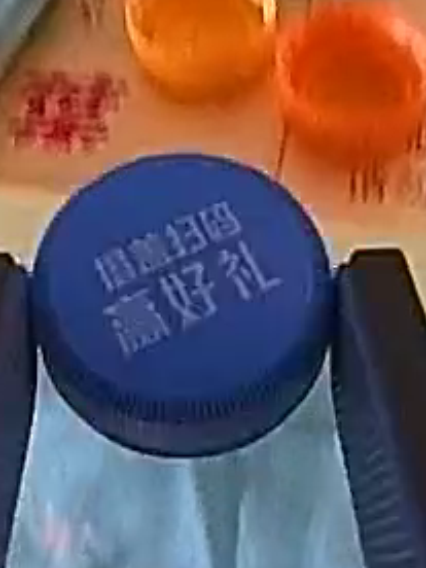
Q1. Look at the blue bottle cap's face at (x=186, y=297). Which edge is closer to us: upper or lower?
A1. The lower edge.

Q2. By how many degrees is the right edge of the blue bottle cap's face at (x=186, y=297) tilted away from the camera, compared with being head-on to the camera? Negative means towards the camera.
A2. -1

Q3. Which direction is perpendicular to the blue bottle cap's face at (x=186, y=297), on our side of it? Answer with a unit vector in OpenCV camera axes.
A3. [0.00, -0.34, -0.94]

